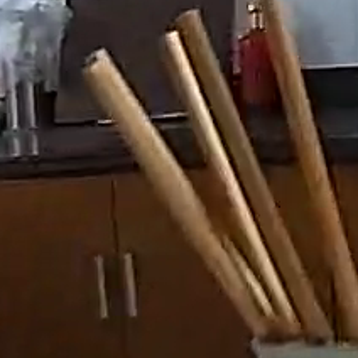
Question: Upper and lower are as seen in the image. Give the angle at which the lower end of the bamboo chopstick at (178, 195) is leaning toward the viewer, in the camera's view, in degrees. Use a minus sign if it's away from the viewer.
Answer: -10

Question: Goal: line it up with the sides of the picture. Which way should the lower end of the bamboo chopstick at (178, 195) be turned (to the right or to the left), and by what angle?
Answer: Turn it 32° to the left.

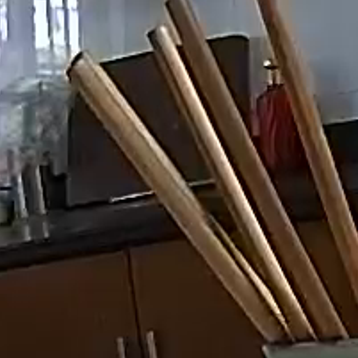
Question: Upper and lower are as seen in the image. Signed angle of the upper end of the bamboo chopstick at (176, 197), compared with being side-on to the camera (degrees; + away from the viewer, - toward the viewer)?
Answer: -7

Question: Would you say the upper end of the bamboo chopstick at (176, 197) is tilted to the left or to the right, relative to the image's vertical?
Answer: To the left.

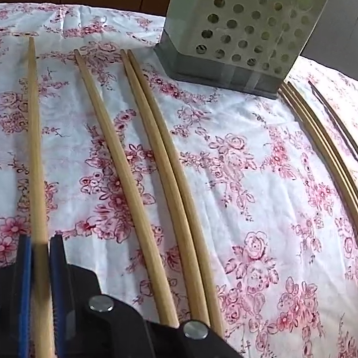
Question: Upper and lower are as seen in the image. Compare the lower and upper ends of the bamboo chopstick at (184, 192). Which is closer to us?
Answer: The lower end.

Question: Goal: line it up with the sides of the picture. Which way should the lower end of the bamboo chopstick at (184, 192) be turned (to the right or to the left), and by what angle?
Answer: Turn it 17° to the left.

